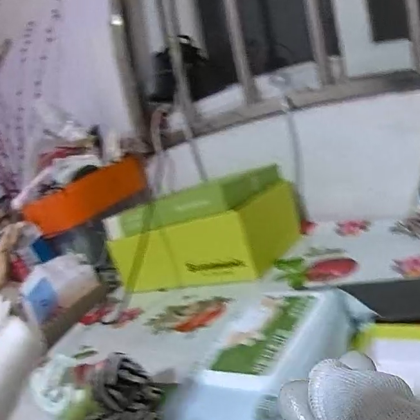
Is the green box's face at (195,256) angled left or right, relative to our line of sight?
Left.
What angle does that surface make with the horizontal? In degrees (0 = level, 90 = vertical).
89°.
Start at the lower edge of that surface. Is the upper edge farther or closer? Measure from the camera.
Closer.
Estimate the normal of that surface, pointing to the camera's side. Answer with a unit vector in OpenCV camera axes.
(-0.54, 0.35, -0.76)
